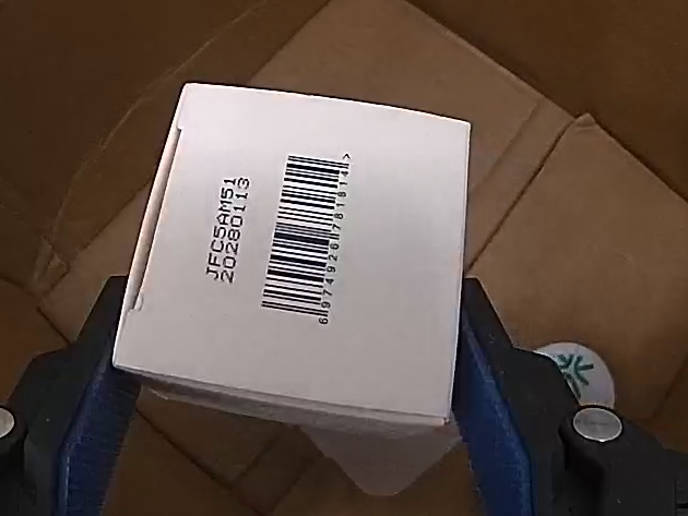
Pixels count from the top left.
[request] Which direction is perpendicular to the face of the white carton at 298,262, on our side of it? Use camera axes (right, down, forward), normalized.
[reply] [0.06, -0.28, -0.96]
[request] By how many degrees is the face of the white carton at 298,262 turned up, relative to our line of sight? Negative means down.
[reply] 16
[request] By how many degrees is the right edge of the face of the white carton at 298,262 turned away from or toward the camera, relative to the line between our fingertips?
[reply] toward by 2°
